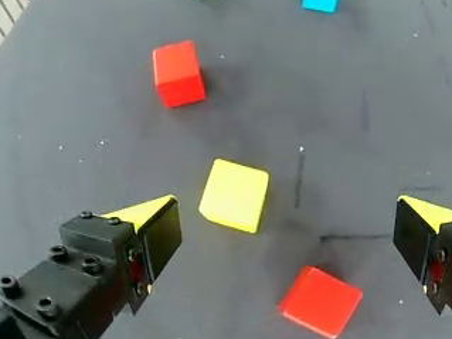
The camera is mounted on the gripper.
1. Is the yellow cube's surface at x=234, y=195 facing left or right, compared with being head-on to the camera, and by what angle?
Left by 5°.
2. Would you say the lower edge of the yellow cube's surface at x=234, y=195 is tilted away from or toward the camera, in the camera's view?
Toward.
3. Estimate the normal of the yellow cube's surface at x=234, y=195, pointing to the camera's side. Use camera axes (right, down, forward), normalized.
(-0.12, -0.32, -0.94)
